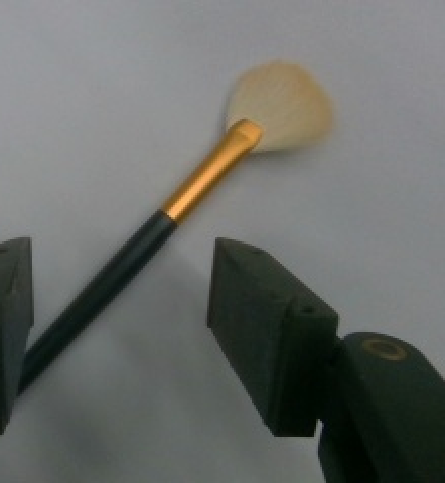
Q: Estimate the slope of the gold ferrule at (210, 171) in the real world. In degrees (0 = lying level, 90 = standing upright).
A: 1°
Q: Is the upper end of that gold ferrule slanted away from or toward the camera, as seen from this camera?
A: Away from the camera
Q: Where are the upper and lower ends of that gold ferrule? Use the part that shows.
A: (255, 123) and (168, 216)
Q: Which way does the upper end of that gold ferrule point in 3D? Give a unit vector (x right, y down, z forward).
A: (0.65, -0.73, 0.23)
